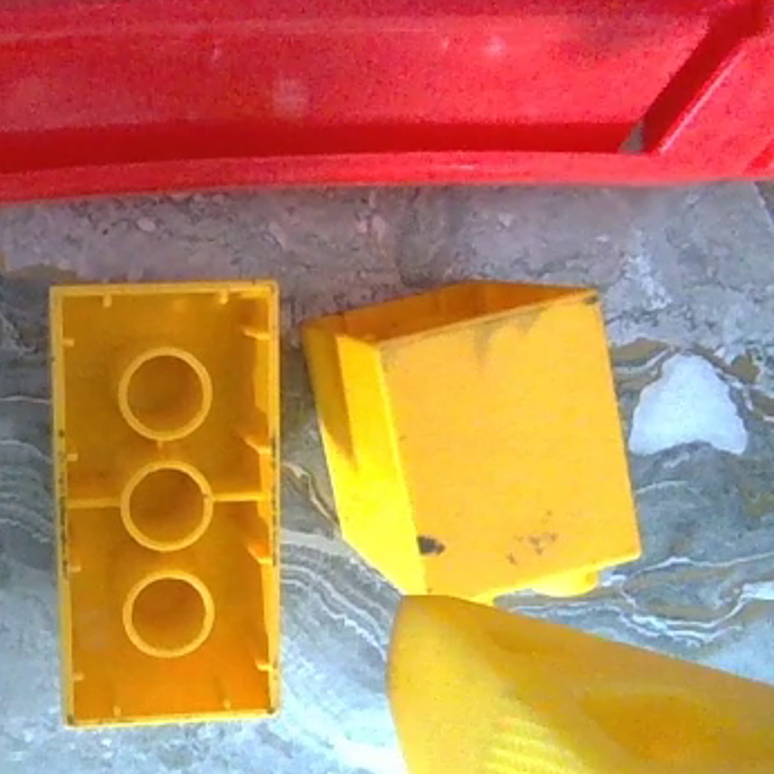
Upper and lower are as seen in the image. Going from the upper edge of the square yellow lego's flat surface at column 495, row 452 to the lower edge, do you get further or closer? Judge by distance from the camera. further
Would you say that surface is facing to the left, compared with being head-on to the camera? nope
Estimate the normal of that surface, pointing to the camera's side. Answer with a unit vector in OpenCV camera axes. x=0.35, y=0.15, z=-0.92
